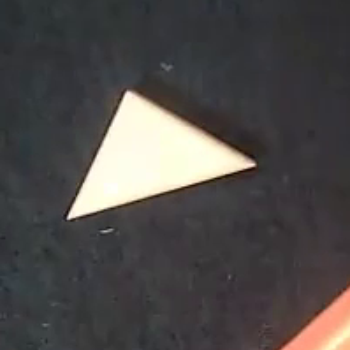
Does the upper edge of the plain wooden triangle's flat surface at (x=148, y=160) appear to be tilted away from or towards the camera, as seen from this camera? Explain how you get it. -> Normal (right, down, forward): x=-0.13, y=0.23, z=-0.96
Result: towards
